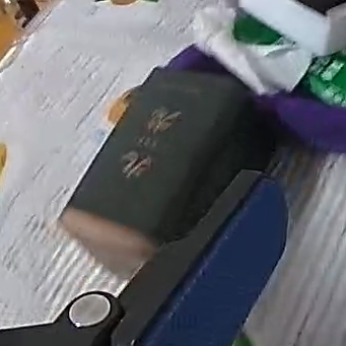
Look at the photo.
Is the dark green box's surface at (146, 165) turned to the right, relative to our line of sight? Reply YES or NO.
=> NO
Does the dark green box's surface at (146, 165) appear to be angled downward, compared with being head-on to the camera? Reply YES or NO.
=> NO
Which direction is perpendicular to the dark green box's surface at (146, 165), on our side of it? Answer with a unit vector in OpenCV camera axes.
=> (-0.43, -0.58, -0.69)
